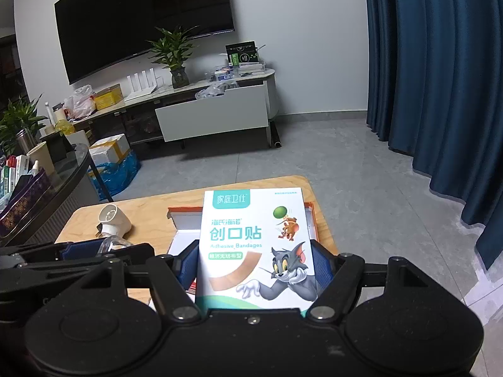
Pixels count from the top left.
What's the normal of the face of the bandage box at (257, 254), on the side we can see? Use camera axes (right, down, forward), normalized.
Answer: [-0.04, -0.61, -0.79]
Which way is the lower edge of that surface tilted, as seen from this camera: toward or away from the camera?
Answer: Toward
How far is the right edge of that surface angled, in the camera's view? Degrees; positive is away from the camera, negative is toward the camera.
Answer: -1
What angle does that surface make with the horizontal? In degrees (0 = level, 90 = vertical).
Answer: 16 degrees
